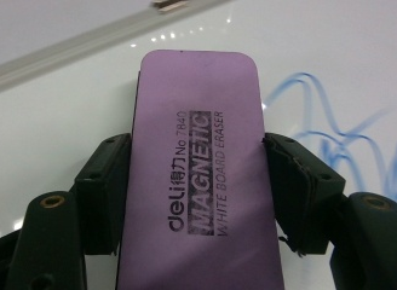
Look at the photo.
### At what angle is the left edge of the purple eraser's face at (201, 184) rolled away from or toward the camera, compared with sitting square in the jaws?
0°

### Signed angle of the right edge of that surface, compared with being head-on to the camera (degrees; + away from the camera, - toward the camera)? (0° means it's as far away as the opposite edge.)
7

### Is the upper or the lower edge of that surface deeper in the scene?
the upper edge

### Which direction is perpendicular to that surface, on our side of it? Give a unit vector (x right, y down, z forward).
[0.10, -0.38, -0.92]

